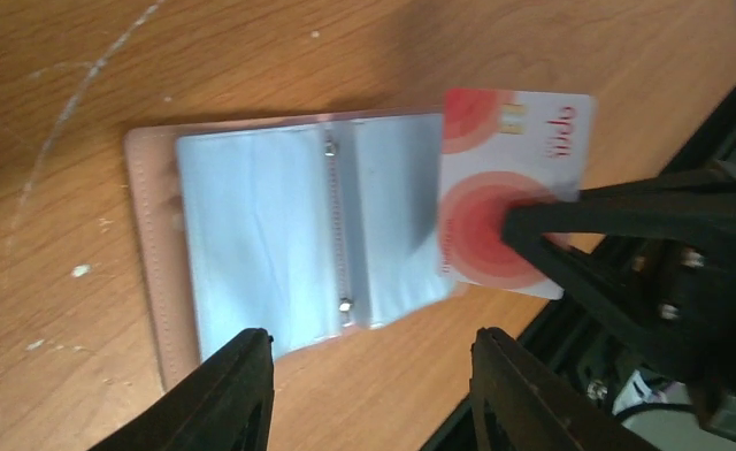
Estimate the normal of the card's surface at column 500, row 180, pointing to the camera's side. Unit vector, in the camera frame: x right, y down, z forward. x=-0.39, y=0.37, z=-0.84
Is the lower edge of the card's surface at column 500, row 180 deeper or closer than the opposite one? Deeper.
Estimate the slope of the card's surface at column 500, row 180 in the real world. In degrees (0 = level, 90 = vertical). 57°.
